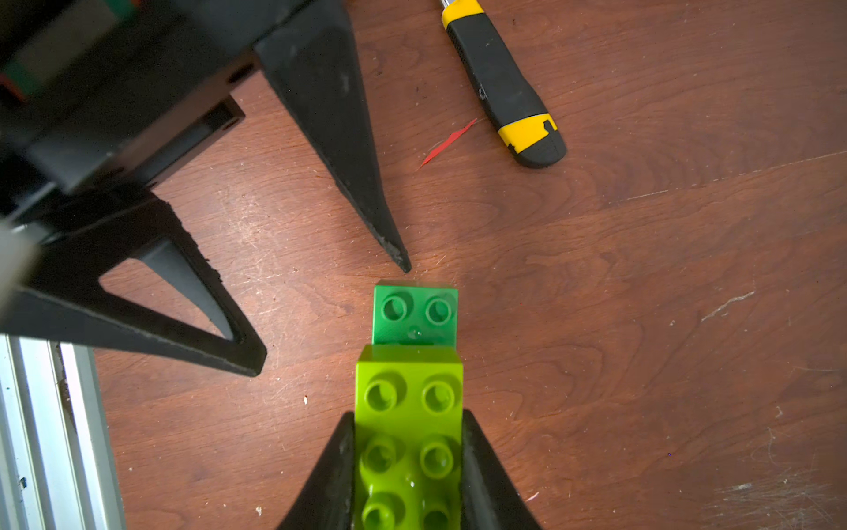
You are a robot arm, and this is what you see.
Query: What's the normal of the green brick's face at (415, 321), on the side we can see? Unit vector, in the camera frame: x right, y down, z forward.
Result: (0.25, -0.07, -0.97)
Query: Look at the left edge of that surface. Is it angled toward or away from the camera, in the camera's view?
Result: Toward the camera.
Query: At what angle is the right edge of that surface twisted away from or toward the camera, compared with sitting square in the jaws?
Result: 12° away from the camera.
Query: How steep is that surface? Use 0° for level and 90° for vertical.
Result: 11°.
